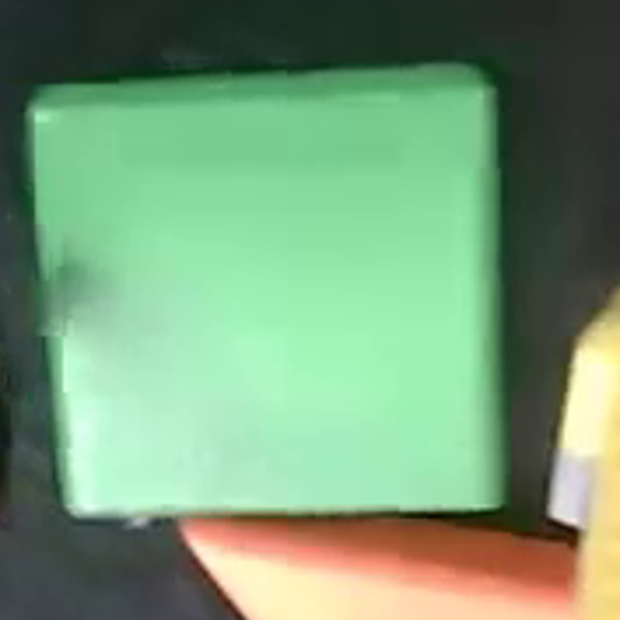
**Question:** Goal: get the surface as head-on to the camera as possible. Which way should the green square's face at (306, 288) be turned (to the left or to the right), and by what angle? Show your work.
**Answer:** Normal (right, down, forward): (0.04, 0.35, -0.94)
Result: Turn it 2 degrees left.

